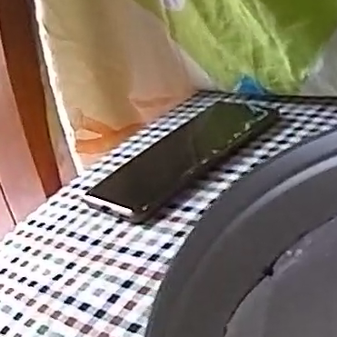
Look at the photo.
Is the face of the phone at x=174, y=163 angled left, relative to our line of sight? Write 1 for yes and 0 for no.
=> 1
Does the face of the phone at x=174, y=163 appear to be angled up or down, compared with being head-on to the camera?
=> up
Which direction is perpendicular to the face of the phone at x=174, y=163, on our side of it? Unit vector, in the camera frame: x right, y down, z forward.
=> x=-0.28, y=-0.86, z=-0.42
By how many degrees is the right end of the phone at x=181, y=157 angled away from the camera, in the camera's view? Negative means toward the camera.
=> 32
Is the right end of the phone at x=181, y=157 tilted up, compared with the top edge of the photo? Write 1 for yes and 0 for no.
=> 1
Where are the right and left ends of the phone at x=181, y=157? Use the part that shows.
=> x=271, y=100 and x=96, y=218
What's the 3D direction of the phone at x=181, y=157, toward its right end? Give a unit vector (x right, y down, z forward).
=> x=0.74, y=-0.47, z=0.48
